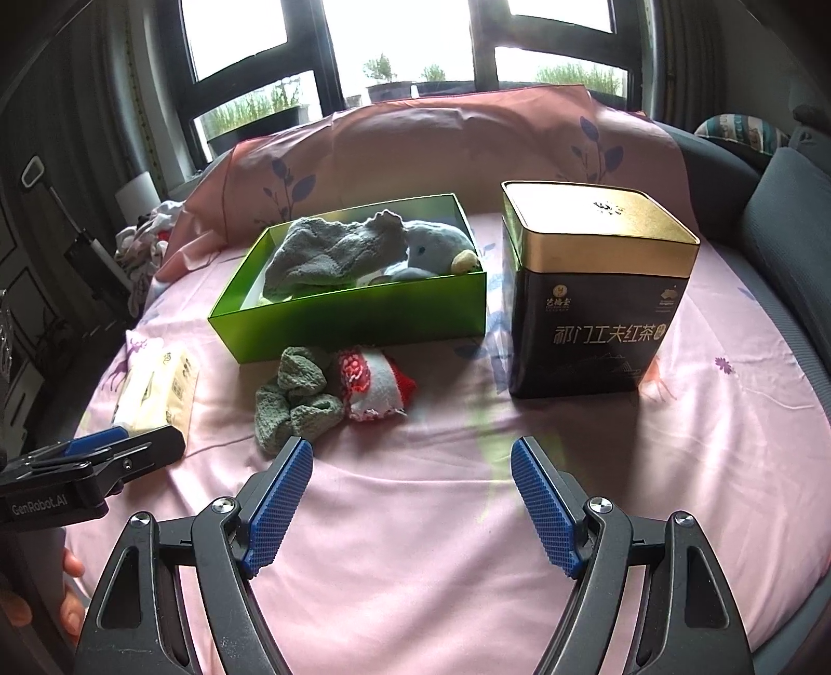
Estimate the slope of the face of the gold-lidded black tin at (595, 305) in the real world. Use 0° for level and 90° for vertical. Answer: 89 deg.
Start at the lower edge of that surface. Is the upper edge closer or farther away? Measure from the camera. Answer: Closer.
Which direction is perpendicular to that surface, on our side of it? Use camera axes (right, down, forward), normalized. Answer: x=-0.09, y=0.69, z=-0.72
